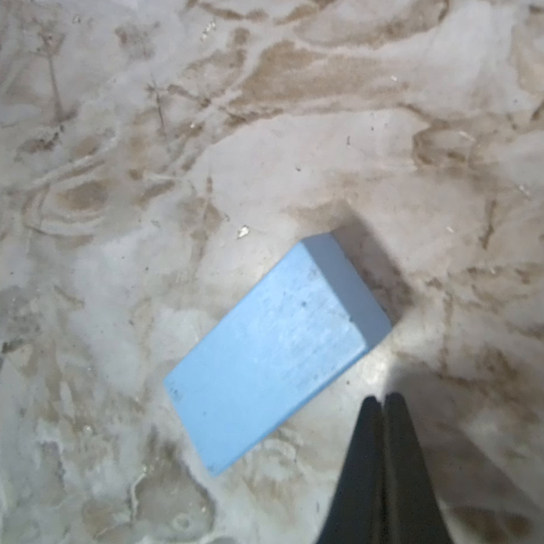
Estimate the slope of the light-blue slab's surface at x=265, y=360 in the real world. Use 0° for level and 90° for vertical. 0 degrees
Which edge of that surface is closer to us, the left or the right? Right
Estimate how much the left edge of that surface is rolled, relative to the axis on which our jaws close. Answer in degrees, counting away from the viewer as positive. 22
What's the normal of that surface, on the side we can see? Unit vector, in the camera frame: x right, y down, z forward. [-0.60, 0.16, -0.78]
